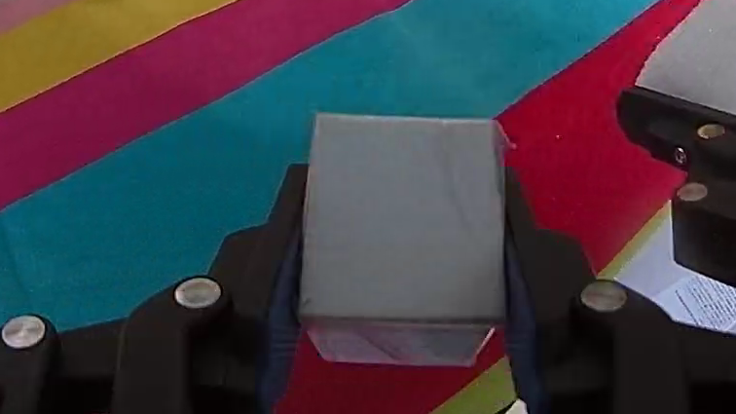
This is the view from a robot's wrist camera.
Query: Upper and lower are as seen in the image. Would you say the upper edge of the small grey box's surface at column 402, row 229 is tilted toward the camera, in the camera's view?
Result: No.
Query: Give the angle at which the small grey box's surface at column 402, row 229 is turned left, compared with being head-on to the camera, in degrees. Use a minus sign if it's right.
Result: 0
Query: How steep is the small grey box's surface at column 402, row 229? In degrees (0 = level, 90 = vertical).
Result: 9 deg.
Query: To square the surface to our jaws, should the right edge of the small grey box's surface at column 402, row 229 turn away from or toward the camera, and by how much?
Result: Turn it 1 deg away from the camera.
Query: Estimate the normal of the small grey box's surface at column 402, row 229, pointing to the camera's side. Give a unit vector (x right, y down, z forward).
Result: x=-0.06, y=-0.30, z=-0.95
